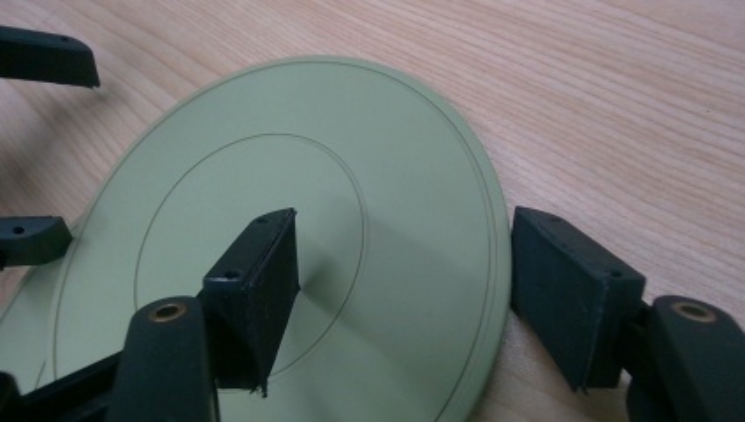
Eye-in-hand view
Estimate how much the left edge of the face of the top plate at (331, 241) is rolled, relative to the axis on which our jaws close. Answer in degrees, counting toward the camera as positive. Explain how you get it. Normal (right, down, forward): [-0.27, -0.37, -0.89]
Line between the fingertips: [1.00, 0.01, 0.01]
Result: -16
